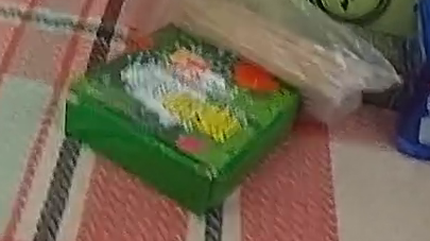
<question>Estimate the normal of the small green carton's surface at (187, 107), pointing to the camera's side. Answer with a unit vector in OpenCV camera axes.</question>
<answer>(0.21, -0.76, -0.62)</answer>
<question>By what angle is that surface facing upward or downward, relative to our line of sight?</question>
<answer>Up by 51 degrees.</answer>
